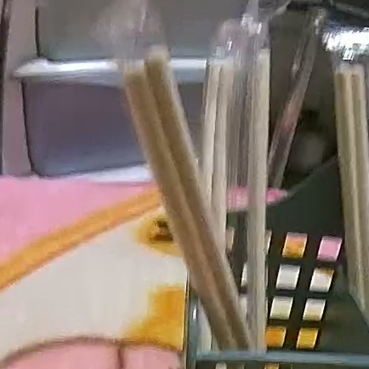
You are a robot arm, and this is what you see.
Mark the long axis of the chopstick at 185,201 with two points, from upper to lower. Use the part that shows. 137,53 and 239,349
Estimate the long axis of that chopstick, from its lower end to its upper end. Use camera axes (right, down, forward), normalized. x=-0.31, y=-0.87, z=-0.38
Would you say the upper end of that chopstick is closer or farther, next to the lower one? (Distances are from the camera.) closer
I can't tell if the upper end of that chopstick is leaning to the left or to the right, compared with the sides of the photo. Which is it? left
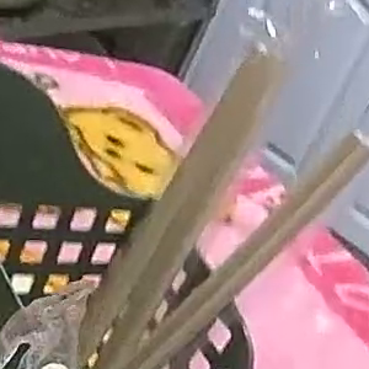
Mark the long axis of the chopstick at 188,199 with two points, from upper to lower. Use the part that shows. 276,49 and 96,349
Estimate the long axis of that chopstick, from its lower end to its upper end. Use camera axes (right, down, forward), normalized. x=0.52, y=-0.86, z=-0.06
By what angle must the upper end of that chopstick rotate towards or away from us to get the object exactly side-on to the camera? turn it away from us by 4°
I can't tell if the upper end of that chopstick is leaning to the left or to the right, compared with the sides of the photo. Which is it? right
